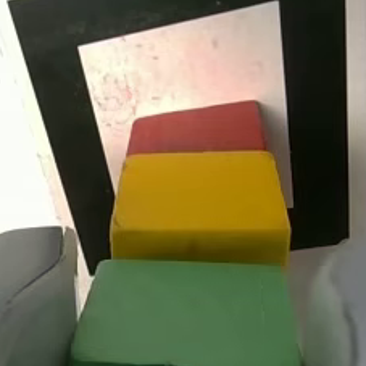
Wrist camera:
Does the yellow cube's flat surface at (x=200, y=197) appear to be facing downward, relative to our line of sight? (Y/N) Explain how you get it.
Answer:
Normal (right, down, forward): [-0.01, -0.87, -0.49]
Result: N
